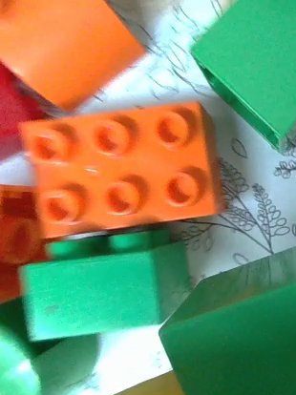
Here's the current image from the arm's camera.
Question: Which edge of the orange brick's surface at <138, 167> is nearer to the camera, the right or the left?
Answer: right

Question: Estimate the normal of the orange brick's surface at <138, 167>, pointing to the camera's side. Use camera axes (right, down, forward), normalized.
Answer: (-0.32, -0.04, -0.95)

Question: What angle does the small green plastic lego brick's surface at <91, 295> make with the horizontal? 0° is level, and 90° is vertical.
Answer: 1°

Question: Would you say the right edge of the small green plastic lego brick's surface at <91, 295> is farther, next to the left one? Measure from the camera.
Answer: no

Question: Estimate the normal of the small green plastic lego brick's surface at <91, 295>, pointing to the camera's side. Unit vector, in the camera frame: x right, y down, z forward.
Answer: (-0.32, -0.01, -0.95)

